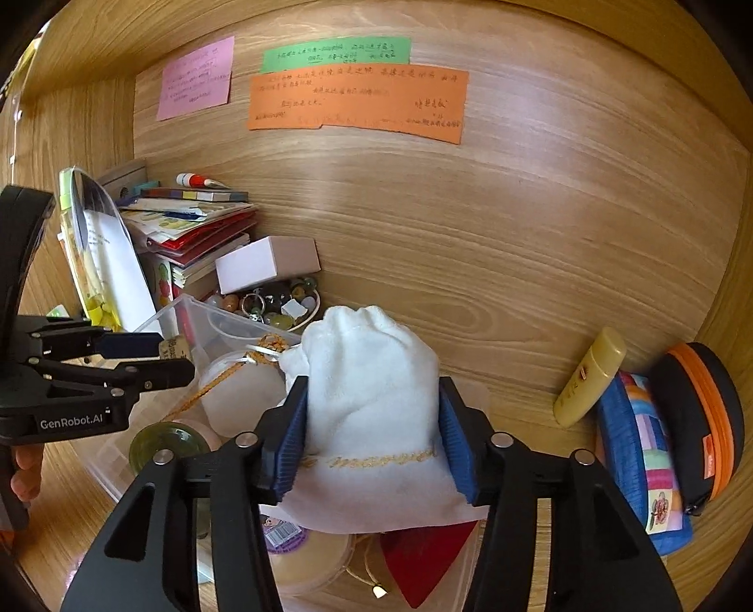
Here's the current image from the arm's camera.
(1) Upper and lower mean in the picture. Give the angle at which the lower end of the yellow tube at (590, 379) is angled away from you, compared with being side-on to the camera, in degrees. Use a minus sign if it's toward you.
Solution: 30
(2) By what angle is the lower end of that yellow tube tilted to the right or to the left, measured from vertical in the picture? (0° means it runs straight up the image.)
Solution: 33° left
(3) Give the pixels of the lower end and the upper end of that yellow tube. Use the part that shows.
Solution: (558, 424) and (617, 332)
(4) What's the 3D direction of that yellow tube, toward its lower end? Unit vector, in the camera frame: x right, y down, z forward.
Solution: x=-0.09, y=0.85, z=0.51
